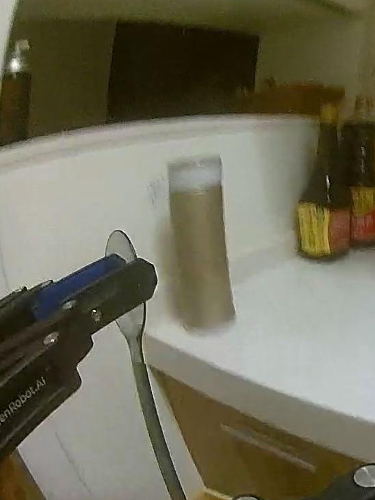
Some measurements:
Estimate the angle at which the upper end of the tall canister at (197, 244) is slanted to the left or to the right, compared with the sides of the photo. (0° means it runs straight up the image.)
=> Left by 4°.
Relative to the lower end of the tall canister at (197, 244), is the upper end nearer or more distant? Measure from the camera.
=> Nearer.
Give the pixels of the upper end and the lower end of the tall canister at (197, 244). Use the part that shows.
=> (196, 157) and (207, 330)
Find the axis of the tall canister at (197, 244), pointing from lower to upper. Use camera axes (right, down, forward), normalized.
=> x=-0.11, y=-0.96, z=-0.26
